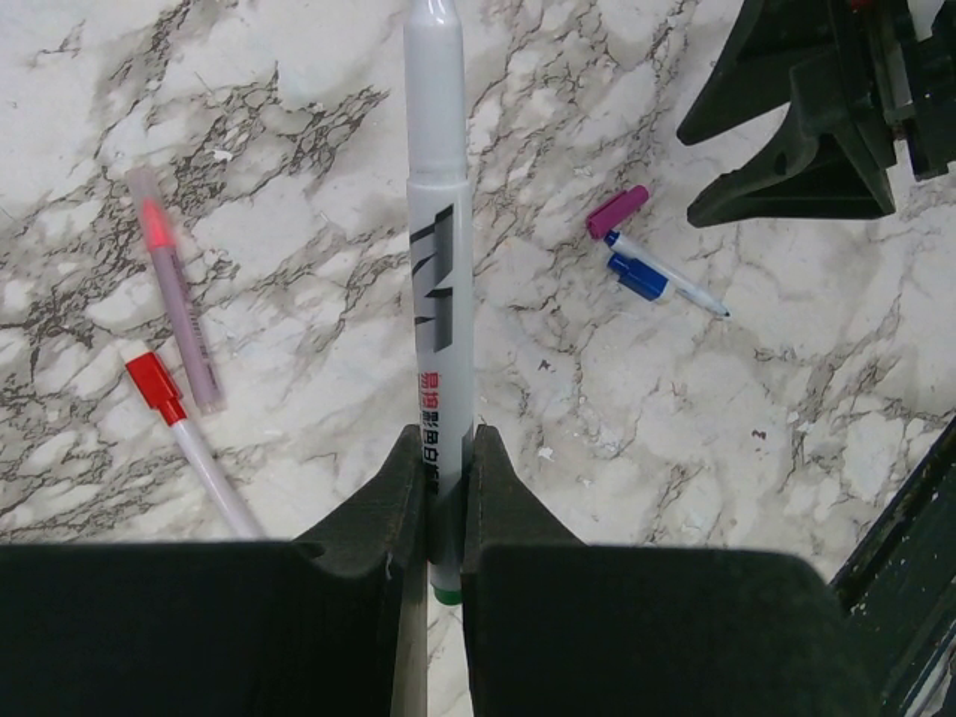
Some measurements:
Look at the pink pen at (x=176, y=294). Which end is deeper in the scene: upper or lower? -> The upper end.
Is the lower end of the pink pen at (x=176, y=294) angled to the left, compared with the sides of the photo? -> No.
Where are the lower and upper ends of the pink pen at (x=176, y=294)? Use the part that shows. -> (x=212, y=411) and (x=137, y=168)
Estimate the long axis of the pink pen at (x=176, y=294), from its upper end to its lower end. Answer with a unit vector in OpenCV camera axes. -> (0.32, 0.94, -0.08)
